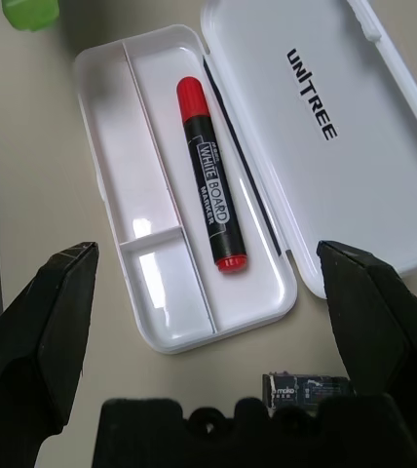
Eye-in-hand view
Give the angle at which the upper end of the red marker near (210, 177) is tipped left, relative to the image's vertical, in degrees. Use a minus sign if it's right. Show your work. Ends: upper (186, 77); lower (233, 272)
Result: 14
